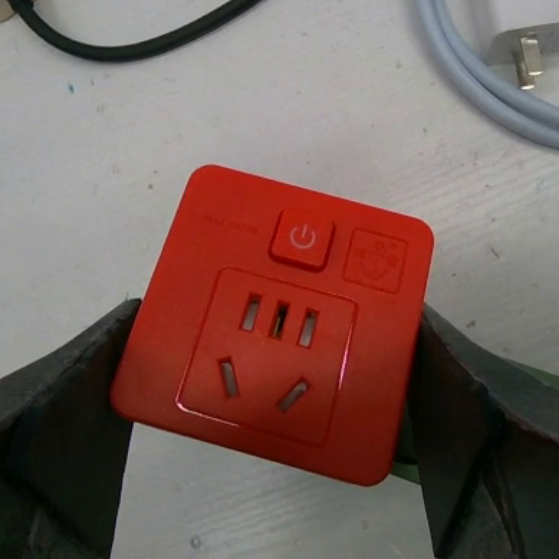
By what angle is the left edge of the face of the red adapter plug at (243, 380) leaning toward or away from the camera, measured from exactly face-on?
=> Away from the camera by 5°.
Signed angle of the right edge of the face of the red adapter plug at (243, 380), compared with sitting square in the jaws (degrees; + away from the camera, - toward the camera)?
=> 0
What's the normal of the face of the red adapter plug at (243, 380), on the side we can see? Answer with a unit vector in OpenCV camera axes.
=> [-0.03, -0.23, -0.97]
